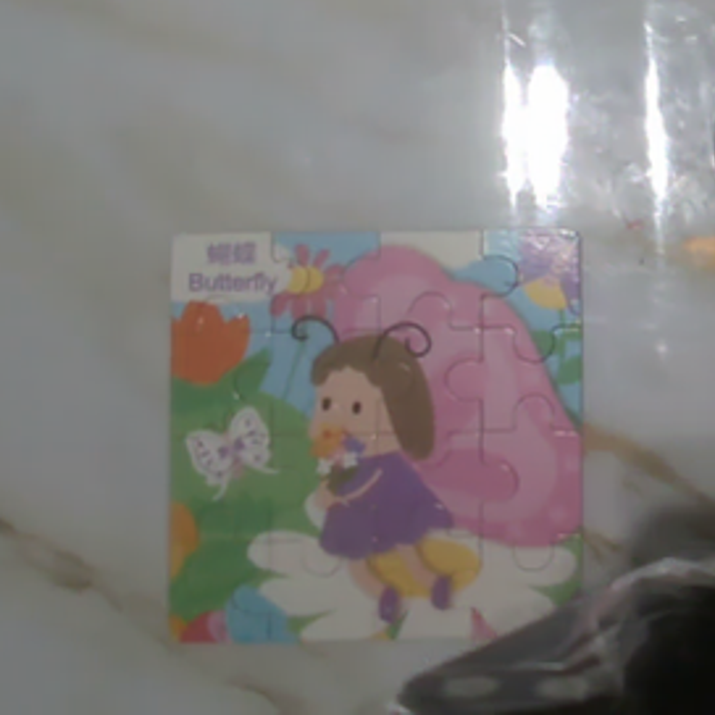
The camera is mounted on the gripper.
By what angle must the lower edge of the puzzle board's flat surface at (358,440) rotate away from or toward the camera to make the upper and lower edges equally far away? Turn it 7° toward the camera.
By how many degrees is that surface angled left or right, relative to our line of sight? 14° left.
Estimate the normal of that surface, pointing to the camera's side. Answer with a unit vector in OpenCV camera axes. [-0.24, 0.06, -0.97]
